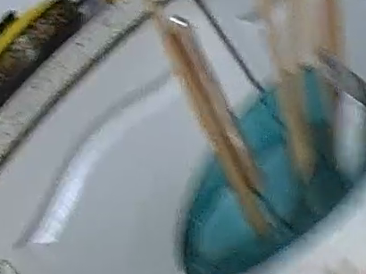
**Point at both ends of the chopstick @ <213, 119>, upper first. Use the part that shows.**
<162, 5> and <269, 231>

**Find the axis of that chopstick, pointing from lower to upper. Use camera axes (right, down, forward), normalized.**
[-0.47, -0.88, 0.07]

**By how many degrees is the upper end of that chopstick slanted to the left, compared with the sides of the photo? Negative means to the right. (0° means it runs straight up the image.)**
25

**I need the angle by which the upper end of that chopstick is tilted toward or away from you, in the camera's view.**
4 degrees away.

